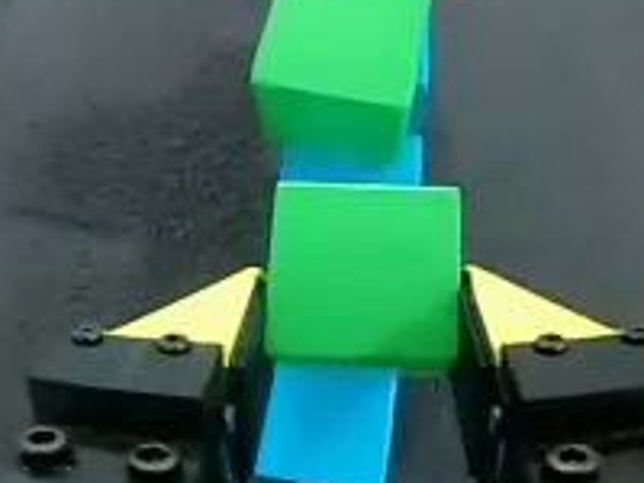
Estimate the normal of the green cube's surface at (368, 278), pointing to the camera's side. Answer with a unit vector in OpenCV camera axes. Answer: x=-0.05, y=-0.24, z=-0.97
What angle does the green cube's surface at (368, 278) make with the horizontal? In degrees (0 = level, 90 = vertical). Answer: 1 deg.
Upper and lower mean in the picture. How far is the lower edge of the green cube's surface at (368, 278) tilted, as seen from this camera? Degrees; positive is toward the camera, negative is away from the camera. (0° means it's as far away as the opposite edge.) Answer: 11
